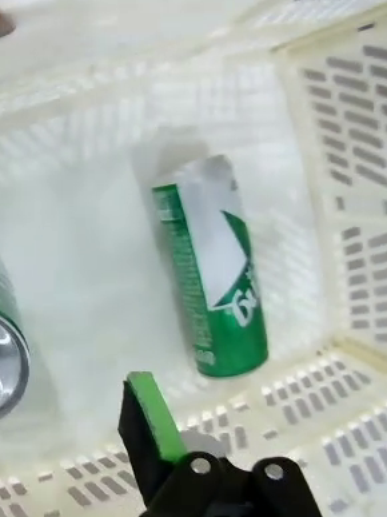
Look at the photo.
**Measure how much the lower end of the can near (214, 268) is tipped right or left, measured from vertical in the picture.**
right by 12°

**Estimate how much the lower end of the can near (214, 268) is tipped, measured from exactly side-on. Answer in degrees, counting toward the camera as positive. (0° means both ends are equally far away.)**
-16

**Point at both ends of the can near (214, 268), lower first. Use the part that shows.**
(234, 375) and (188, 163)

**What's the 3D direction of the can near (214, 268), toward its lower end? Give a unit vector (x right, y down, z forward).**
x=0.23, y=0.94, z=0.24

